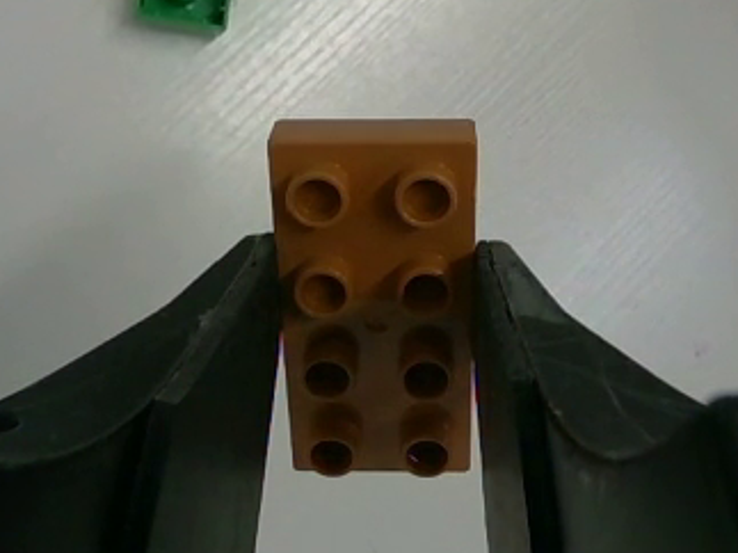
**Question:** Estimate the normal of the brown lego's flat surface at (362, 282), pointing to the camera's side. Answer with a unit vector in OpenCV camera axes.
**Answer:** [-0.04, 0.46, -0.88]

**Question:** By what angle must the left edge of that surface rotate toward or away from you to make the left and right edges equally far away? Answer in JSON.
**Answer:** {"turn": "toward", "degrees": 3}

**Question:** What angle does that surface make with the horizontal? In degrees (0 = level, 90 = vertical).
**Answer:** 26°

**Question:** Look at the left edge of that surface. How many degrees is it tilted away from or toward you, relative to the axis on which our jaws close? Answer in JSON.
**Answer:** {"direction": "none", "degrees": 0}

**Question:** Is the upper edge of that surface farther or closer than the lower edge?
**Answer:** closer

